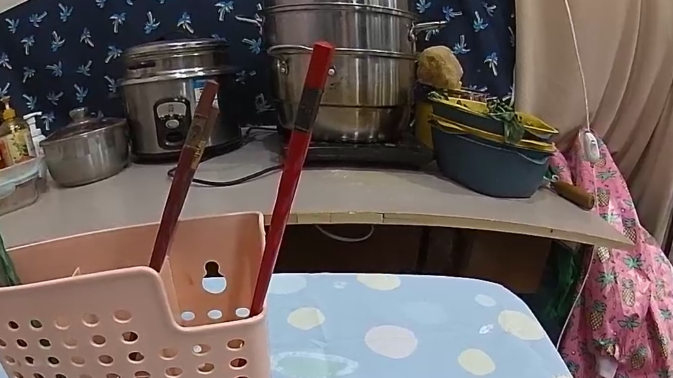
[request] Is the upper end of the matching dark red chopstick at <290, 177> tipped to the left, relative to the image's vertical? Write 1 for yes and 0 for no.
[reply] 0
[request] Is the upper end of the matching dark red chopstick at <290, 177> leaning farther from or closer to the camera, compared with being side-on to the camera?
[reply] closer
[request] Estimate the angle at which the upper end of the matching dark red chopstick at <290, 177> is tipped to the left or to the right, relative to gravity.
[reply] right by 16 degrees
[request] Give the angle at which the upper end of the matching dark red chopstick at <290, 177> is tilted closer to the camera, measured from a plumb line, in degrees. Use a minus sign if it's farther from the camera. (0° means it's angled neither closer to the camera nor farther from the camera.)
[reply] 6
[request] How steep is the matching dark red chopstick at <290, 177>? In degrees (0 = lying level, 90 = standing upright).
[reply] 73 degrees
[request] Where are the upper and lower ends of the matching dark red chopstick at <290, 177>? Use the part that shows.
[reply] <325, 42> and <254, 316>
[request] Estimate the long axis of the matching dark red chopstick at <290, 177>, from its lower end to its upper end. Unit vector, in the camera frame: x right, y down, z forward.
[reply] (0.29, -0.89, -0.35)
